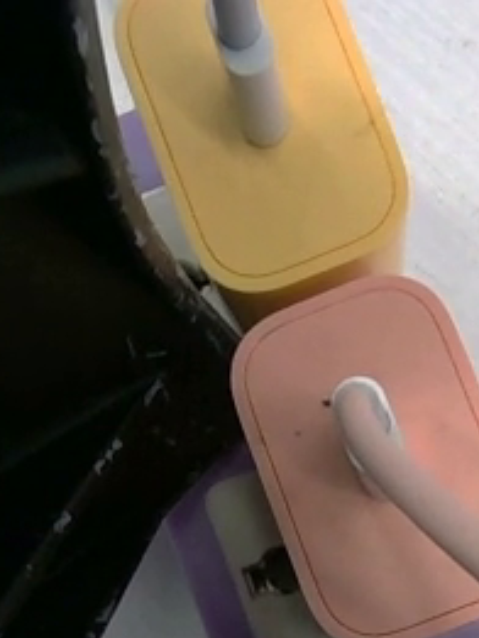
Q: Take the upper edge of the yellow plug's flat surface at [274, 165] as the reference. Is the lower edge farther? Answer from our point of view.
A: no
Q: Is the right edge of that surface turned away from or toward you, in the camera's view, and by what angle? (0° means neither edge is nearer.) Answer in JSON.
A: {"direction": "toward", "degrees": 7}
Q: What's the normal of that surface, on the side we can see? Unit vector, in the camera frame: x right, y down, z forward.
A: x=-0.16, y=-0.25, z=-0.95
